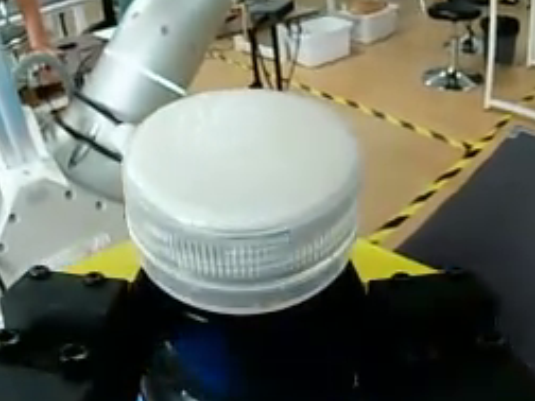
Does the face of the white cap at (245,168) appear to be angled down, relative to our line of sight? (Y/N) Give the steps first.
Normal (right, down, forward): x=0.01, y=-0.65, z=-0.76
Result: N
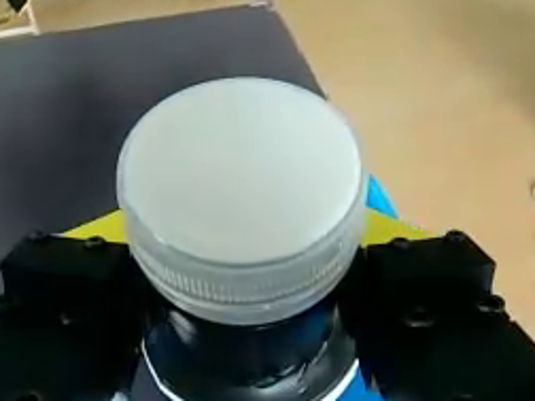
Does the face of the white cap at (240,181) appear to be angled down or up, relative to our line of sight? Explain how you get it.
Normal (right, down, forward): x=-0.02, y=-0.47, z=-0.88
Result: up
